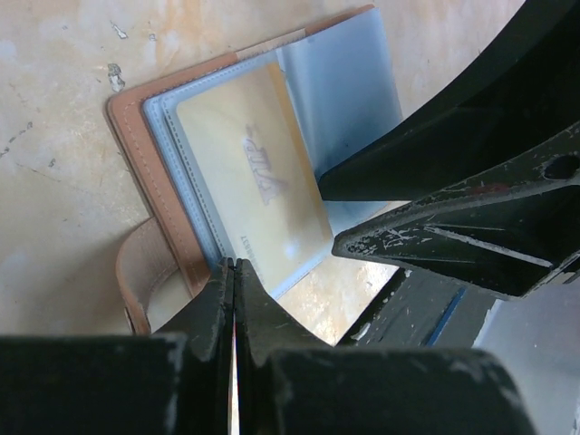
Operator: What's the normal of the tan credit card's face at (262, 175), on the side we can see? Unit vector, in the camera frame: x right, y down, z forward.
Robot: (0.71, 0.05, -0.71)
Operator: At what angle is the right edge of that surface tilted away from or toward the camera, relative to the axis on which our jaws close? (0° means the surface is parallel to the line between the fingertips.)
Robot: away by 37°
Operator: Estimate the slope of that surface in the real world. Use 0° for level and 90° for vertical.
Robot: 2°
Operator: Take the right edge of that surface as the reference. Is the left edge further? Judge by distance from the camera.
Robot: no
